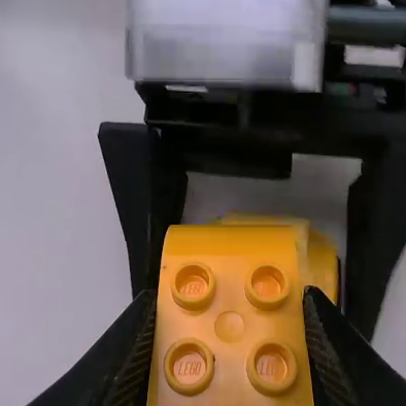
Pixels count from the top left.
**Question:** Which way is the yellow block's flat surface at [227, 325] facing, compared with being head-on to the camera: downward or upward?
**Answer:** Upward

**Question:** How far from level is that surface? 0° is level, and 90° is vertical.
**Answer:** 4°

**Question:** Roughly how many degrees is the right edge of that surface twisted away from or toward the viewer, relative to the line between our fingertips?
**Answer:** 2° away from the viewer

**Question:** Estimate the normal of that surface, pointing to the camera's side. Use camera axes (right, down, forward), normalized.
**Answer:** x=-0.03, y=-0.53, z=-0.85

